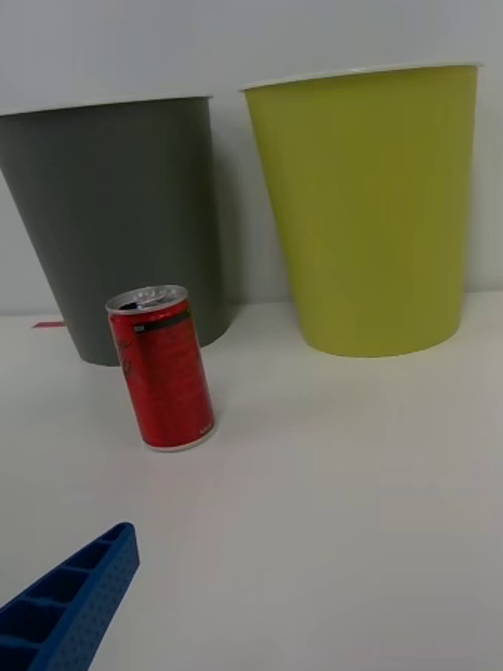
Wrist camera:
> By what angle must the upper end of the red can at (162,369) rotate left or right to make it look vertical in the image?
turn it right by 12 degrees
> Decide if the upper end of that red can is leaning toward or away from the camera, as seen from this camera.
toward
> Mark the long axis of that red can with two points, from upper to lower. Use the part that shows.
(145,287) and (179,449)
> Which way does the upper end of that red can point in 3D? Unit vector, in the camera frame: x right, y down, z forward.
(-0.12, -0.93, -0.35)
